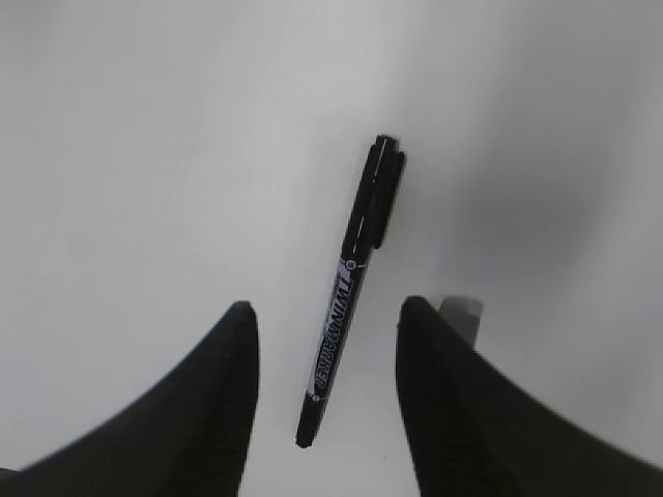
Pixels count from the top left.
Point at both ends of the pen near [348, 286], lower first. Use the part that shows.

[302, 447] and [391, 137]

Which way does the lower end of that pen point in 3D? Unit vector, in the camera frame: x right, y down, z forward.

x=-0.24, y=0.90, z=0.35

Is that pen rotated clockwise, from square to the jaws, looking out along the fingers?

yes

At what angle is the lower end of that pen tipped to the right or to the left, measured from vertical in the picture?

left by 16 degrees

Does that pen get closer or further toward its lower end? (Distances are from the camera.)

further

